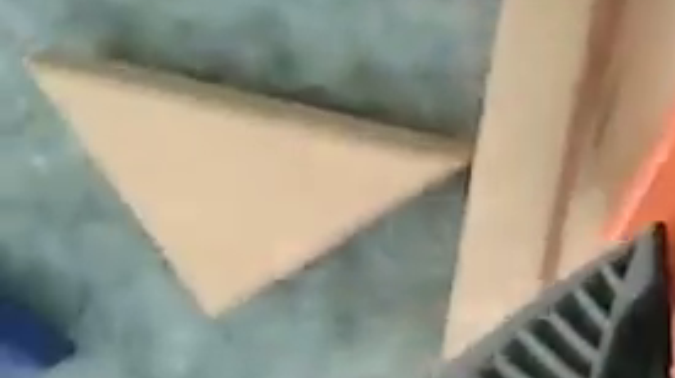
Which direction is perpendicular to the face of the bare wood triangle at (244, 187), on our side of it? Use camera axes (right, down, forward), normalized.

(-0.35, 0.30, -0.89)

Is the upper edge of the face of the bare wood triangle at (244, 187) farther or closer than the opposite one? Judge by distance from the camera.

closer

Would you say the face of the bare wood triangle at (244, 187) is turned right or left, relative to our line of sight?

left

